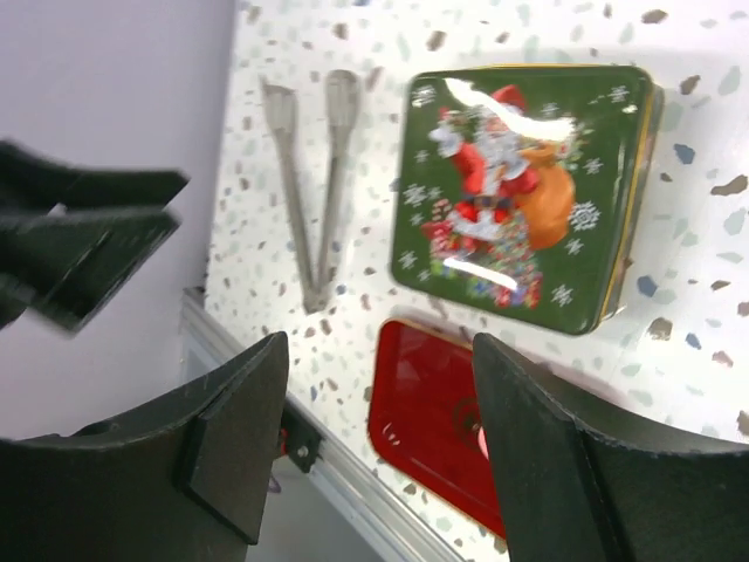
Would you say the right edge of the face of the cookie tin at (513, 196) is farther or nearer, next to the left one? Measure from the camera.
Nearer
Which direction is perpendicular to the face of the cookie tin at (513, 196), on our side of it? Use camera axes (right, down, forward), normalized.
x=-0.63, y=0.13, z=-0.76
